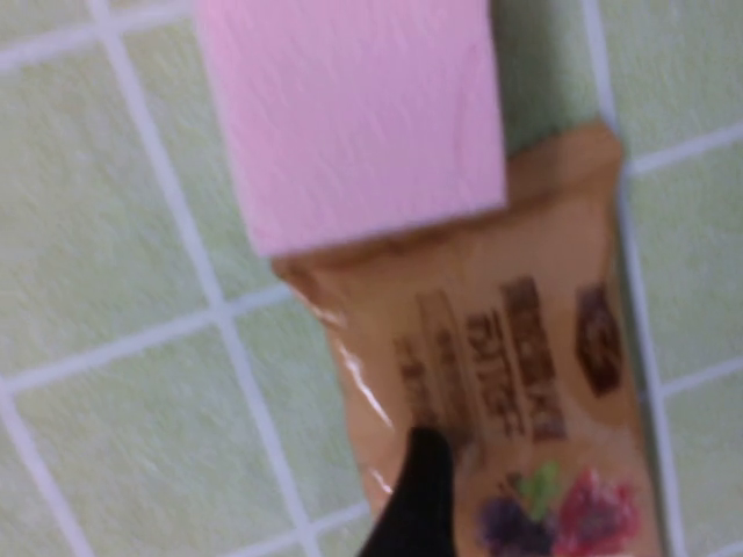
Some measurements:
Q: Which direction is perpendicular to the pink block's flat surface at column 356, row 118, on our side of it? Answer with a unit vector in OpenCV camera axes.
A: [0.25, 0.23, -0.94]
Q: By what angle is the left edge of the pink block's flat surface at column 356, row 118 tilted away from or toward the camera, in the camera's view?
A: Toward by 13 degrees
